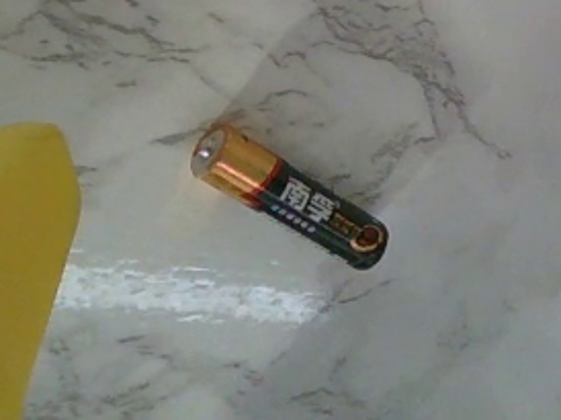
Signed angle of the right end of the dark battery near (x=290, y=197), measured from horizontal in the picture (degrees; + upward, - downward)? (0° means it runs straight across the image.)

-31

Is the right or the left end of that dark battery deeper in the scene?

the right end

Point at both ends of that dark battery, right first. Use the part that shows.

(x=383, y=253) and (x=198, y=142)

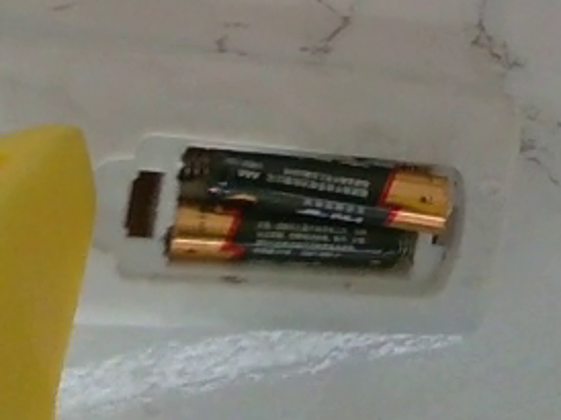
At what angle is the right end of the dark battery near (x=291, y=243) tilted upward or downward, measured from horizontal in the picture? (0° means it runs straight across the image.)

downward by 5°

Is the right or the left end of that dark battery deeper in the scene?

the right end

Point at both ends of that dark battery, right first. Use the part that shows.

(x=414, y=253) and (x=167, y=231)

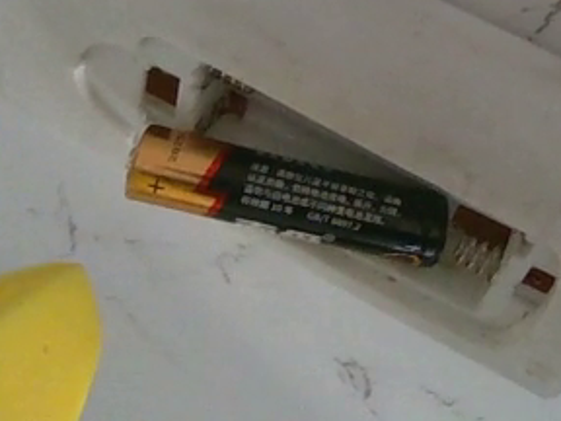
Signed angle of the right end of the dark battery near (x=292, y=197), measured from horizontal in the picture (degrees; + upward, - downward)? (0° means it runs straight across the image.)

-14

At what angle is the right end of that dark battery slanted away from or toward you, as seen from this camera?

0°

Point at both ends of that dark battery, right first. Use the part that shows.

(x=446, y=235) and (x=132, y=157)

